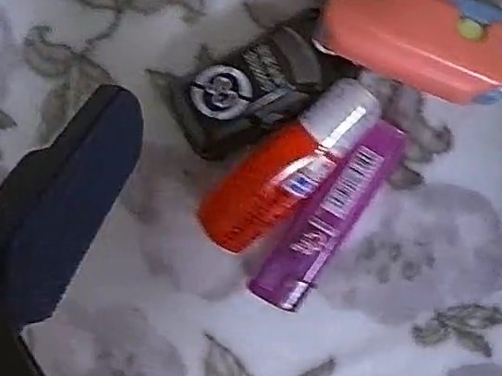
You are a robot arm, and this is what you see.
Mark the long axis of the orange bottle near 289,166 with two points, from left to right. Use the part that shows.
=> 210,238 and 367,90
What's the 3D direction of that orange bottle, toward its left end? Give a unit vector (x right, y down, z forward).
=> x=-0.71, y=0.68, z=0.18
